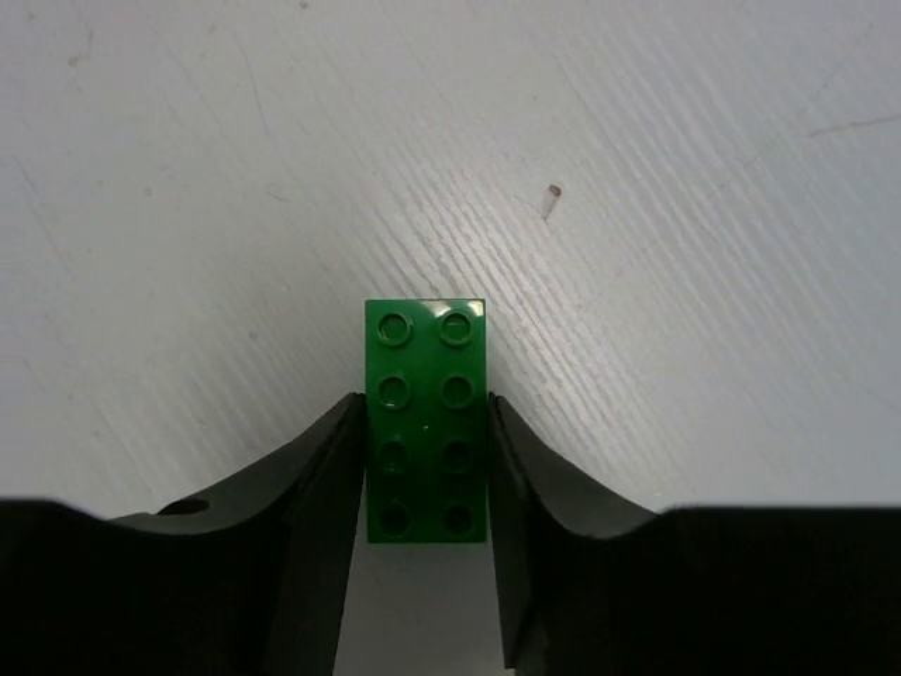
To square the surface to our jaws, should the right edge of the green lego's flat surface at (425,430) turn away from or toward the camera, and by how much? turn it toward the camera by 1°
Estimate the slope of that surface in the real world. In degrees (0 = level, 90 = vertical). 1°
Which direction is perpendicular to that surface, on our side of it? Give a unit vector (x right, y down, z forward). (0.01, -0.04, -1.00)
